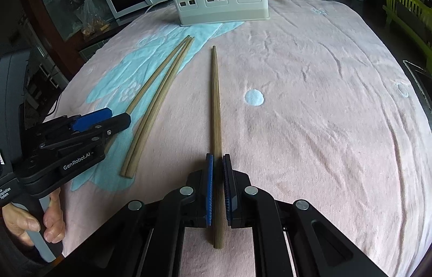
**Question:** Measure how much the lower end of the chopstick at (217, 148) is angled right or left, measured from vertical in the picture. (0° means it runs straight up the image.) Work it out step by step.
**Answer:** Ends: lower (220, 248); upper (213, 45)
Result: 2 degrees right

